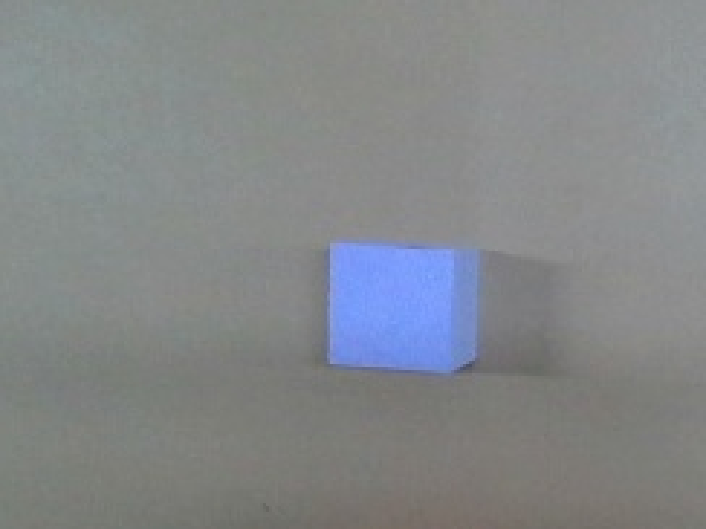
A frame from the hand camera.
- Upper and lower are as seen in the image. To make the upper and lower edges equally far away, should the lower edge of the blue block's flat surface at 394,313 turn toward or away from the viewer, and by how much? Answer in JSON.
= {"turn": "toward", "degrees": 5}
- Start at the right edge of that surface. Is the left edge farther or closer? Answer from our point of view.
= Farther.
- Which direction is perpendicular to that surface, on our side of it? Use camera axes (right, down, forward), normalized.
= (-0.32, 0.05, -0.95)
